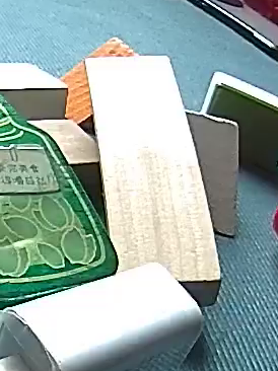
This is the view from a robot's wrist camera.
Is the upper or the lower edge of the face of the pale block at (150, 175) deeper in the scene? The upper edge.
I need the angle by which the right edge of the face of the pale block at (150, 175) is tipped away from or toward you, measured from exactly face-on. Away from me by 7 deg.
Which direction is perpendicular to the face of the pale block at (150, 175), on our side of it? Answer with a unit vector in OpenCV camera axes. x=0.08, y=-0.63, z=-0.77
